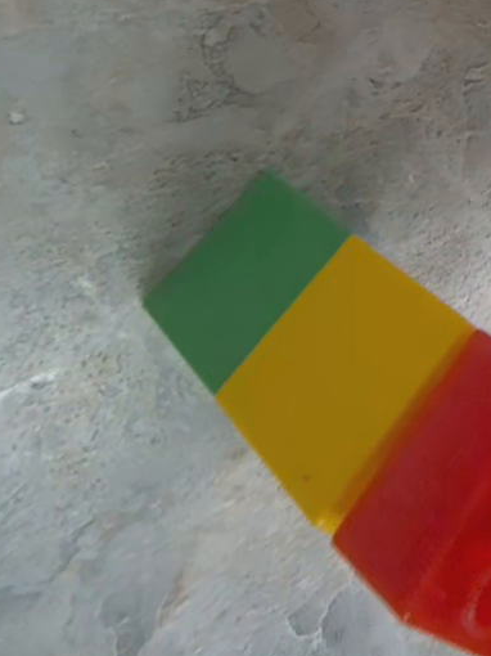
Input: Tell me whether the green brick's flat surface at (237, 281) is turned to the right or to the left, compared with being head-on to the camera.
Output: left
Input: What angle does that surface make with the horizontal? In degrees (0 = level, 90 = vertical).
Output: 88°
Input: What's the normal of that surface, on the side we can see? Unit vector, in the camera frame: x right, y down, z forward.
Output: x=-0.68, y=-0.45, z=-0.58
